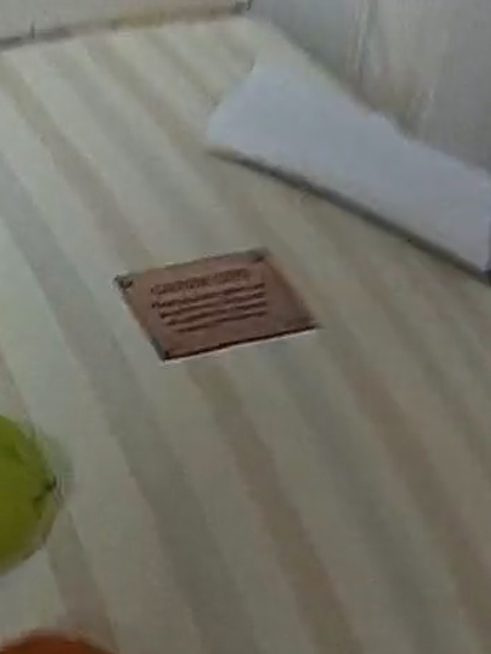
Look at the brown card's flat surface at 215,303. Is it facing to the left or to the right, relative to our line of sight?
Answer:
To the right.
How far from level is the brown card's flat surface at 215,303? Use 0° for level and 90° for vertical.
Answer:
0 deg.
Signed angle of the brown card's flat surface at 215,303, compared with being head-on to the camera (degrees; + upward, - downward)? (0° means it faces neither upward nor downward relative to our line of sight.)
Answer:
45
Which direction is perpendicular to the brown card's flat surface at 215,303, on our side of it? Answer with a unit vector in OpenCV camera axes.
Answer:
(0.18, -0.69, -0.70)
